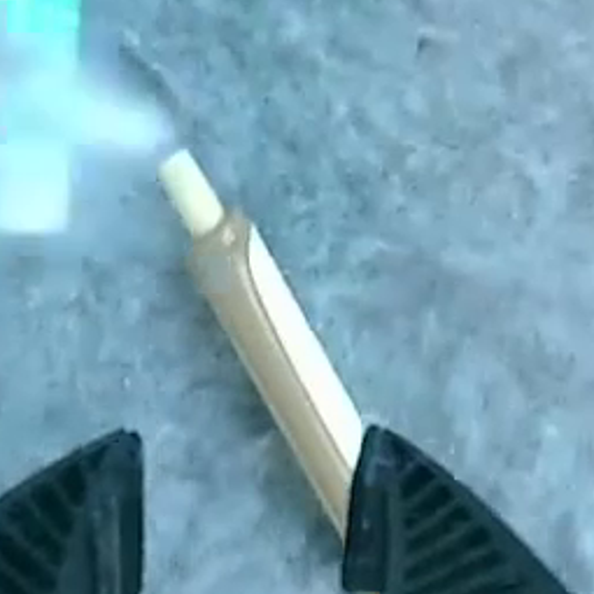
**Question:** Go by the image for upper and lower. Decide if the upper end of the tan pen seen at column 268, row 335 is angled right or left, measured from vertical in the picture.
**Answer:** left

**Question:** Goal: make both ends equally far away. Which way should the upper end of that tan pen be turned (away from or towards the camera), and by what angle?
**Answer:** turn it 6 degrees away from the camera

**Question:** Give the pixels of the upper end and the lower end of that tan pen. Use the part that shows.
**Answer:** column 170, row 156 and column 370, row 520

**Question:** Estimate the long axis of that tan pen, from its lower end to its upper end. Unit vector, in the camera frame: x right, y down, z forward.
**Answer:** (-0.48, -0.88, -0.08)

